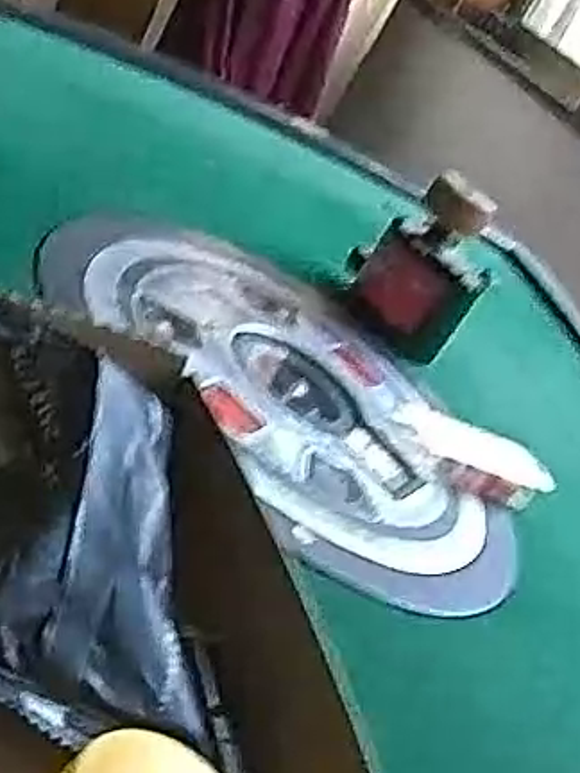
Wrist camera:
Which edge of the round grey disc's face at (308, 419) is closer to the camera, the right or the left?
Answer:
Left.
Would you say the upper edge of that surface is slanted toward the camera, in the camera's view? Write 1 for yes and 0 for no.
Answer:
0
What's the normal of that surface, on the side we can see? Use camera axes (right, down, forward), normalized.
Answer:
[0.54, -0.75, -0.39]
